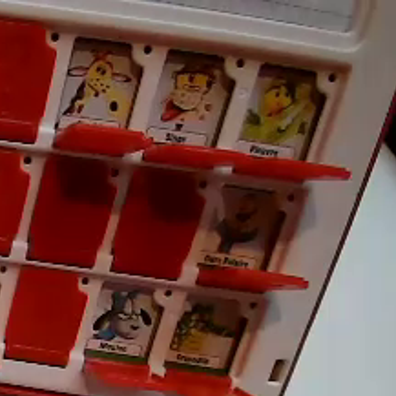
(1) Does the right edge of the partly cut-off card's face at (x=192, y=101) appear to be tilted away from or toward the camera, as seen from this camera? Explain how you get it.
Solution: Normal (right, down, forward): [0.33, 0.12, -0.94]
Result: Away.
